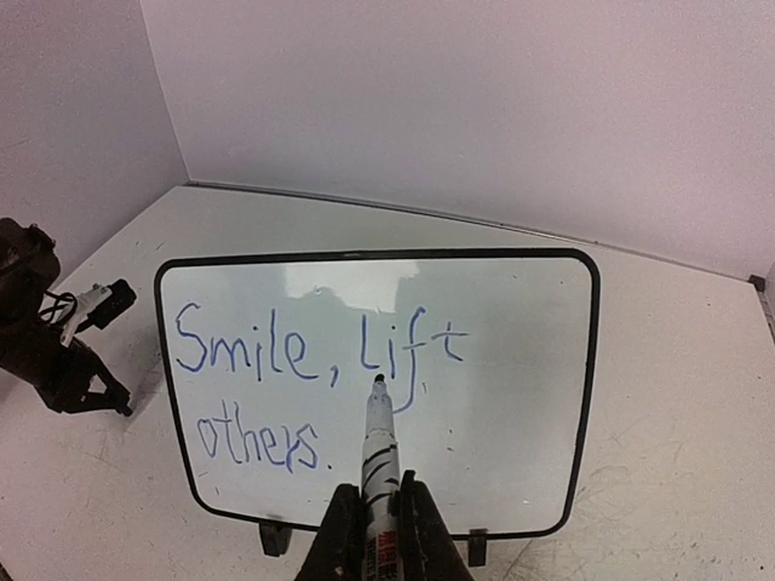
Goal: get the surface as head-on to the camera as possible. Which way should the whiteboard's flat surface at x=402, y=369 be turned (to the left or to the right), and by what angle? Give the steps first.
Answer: Normal (right, down, forward): (-0.11, 0.16, -0.98)
Result: turn it to the right by 5 degrees
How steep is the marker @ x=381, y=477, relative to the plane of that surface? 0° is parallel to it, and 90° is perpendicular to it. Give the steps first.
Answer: Ends: lower x=382, y=580; upper x=379, y=374
Axis, upper to lower (right, down, forward): (0.02, 0.31, -0.95)
Other normal: (-0.11, 0.16, -0.98)
Result: 78 degrees
